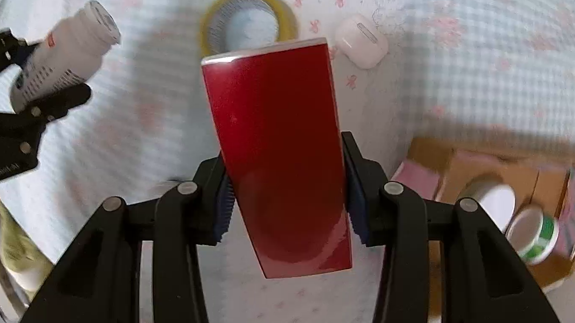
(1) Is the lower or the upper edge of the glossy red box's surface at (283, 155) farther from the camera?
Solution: Lower
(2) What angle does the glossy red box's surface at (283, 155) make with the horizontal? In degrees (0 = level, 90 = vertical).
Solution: 18°
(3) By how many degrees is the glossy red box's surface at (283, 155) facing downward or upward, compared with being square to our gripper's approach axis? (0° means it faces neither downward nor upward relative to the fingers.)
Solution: Up by 6°
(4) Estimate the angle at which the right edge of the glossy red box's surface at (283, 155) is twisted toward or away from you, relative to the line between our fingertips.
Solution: Toward by 2°
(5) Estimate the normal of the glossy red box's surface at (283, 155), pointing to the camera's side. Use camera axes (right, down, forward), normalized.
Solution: x=-0.03, y=0.47, z=-0.88
